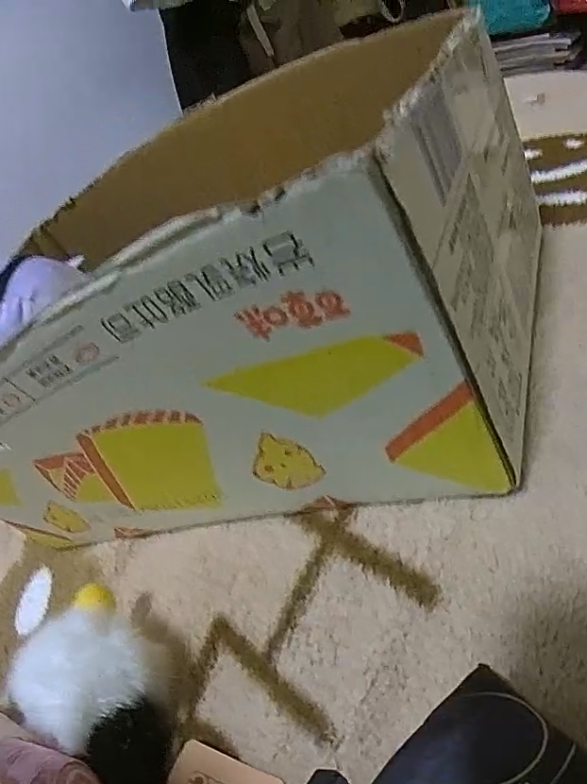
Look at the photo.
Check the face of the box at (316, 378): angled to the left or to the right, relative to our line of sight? to the left
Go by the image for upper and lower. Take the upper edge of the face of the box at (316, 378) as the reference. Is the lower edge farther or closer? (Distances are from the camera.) farther
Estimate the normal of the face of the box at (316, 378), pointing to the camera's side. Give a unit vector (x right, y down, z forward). (-0.23, 0.76, -0.61)
